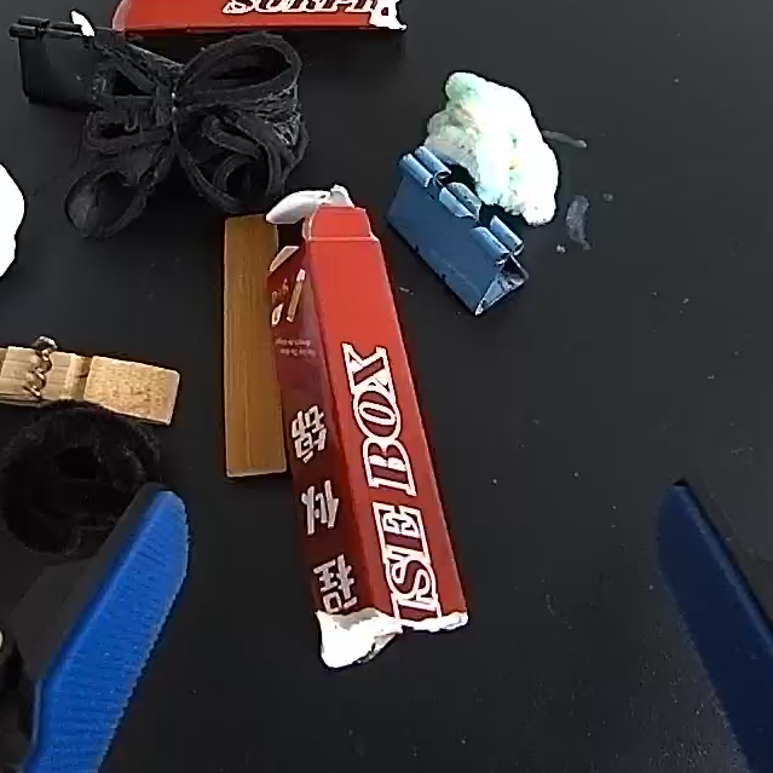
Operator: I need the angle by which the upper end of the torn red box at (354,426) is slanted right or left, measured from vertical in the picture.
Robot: 10° left
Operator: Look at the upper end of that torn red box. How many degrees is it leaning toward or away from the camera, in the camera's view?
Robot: 21° away
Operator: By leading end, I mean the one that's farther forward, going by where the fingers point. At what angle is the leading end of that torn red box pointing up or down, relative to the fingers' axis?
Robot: 47° up
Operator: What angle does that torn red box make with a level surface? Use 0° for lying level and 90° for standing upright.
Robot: 1°
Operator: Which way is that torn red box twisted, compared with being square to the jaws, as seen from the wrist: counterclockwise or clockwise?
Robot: Counterclockwise
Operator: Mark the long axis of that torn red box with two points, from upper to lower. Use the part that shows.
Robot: (316,194) and (397,657)
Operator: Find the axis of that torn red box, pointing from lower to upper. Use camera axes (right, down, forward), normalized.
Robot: (-0.18, -0.91, 0.37)
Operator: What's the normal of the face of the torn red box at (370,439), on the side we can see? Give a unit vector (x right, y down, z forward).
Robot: (0.24, -0.42, -0.88)
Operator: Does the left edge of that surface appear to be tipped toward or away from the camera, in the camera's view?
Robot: Toward
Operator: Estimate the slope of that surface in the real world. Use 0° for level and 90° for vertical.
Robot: 17°
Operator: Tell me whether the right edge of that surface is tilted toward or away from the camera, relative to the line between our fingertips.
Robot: Away
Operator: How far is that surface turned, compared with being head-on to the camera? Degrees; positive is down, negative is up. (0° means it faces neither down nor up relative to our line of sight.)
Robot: -21
